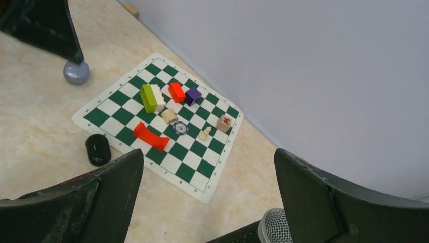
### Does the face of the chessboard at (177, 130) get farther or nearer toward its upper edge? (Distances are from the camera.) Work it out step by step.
Normal (right, down, forward): [0.44, -0.56, -0.70]
Result: farther

